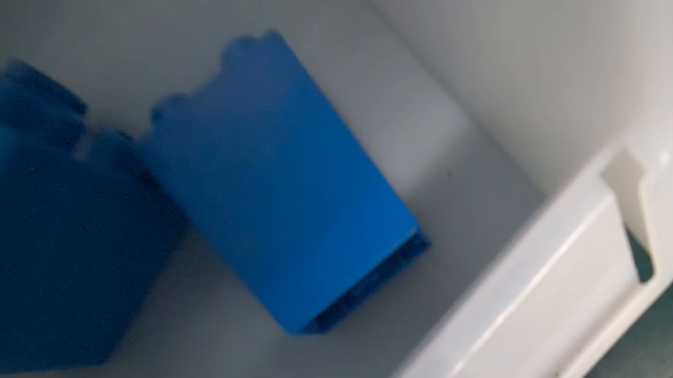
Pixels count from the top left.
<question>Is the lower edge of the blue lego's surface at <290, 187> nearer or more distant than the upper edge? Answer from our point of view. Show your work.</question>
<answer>Normal (right, down, forward): x=-0.35, y=-0.24, z=-0.90
Result: nearer</answer>
